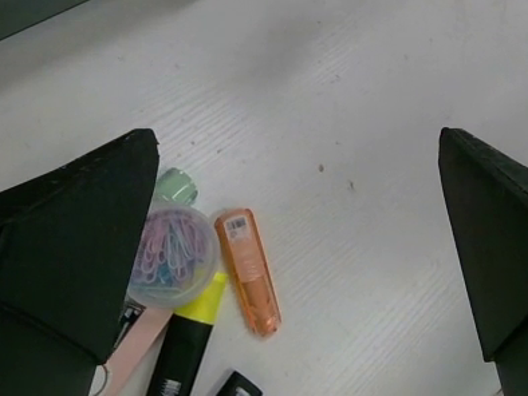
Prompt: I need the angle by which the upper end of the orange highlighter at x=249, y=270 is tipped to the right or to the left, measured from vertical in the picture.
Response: 18° left

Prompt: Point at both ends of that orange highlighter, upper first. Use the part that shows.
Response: x=229, y=210 and x=269, y=334

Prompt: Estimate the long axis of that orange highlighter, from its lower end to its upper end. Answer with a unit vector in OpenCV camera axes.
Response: [-0.33, -0.94, 0.05]

